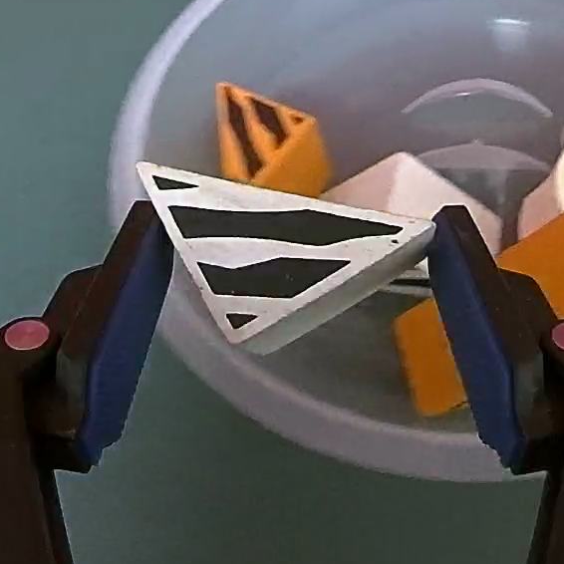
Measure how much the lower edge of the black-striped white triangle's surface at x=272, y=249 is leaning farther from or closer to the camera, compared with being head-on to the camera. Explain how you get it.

Normal (right, down, forward): x=-0.05, y=-0.33, z=-0.94
Result: closer by 22 degrees

